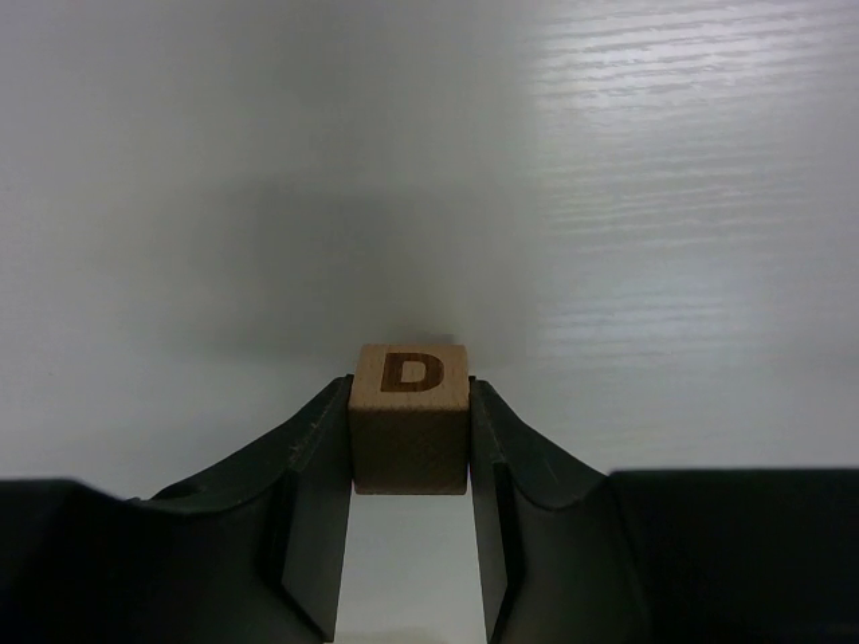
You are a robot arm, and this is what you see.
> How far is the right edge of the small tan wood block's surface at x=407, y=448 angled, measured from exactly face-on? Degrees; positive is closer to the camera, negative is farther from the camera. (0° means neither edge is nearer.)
3
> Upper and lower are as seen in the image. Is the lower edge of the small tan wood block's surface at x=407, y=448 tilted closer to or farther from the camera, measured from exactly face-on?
Farther from the camera.
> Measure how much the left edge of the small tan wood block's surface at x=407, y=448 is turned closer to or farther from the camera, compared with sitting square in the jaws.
0°.
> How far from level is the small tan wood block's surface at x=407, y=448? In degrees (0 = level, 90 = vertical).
4°.
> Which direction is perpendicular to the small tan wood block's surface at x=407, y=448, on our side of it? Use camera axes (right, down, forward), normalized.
x=-0.01, y=0.41, z=-0.91
